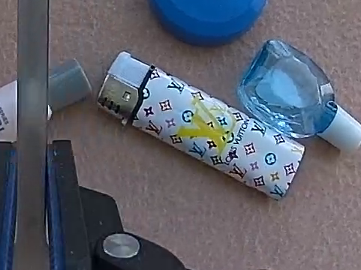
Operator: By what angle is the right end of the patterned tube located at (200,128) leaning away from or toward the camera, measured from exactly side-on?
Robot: 5° away from the camera
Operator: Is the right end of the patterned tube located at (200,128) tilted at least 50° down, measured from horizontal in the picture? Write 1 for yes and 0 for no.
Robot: 0
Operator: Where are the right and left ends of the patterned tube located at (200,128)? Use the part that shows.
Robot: (294,178) and (105,77)
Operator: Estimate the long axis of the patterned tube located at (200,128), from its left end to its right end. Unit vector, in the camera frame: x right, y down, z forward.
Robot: [0.88, 0.48, 0.05]
